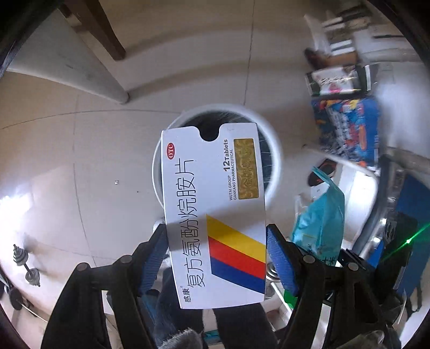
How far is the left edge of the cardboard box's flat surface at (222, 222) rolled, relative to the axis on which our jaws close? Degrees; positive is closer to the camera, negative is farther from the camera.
1
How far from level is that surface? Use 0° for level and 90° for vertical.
25 degrees
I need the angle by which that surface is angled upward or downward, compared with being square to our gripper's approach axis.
up by 19 degrees
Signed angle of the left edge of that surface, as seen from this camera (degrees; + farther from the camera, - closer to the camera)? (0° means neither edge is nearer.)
-4
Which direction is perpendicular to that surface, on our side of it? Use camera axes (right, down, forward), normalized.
(0.03, -0.12, -0.99)
